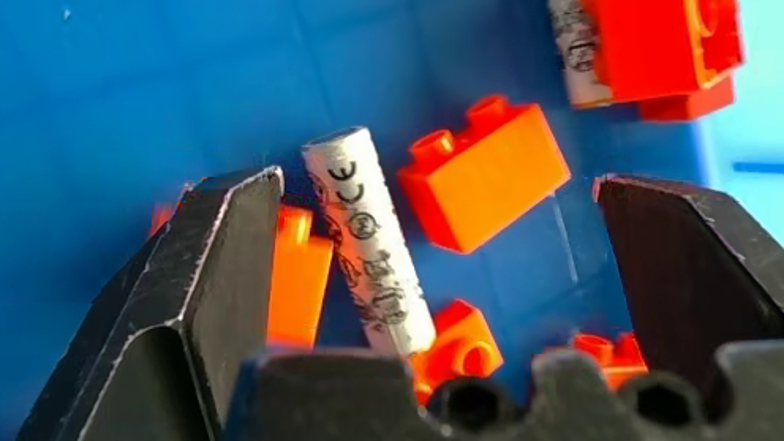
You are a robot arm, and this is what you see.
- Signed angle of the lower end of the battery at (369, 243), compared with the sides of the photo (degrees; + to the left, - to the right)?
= -18
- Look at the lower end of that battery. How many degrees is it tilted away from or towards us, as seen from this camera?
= away from us by 20°
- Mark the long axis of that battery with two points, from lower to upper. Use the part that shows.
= (406, 356) and (334, 133)
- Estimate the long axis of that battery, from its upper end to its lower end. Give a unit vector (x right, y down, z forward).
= (0.28, 0.91, 0.30)
